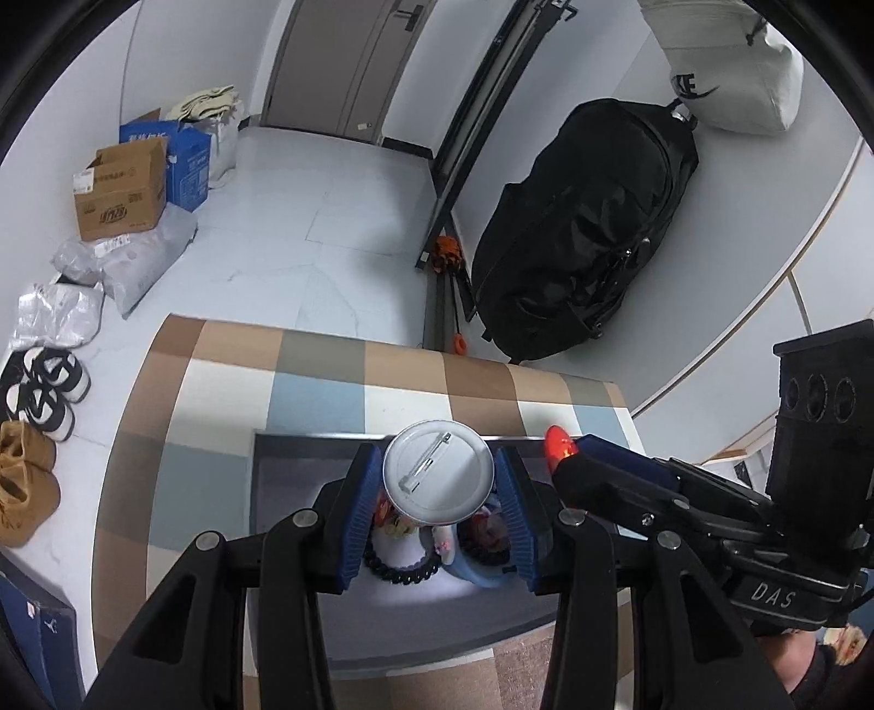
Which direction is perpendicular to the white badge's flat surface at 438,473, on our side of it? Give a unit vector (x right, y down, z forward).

[0.02, -0.58, -0.82]

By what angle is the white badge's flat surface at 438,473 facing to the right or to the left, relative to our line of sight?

To the right by 2°

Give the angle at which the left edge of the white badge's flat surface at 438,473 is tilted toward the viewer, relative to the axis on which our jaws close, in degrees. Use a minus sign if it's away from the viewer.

0

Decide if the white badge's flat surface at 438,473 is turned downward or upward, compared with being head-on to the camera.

Upward

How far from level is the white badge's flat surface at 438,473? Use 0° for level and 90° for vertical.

21°

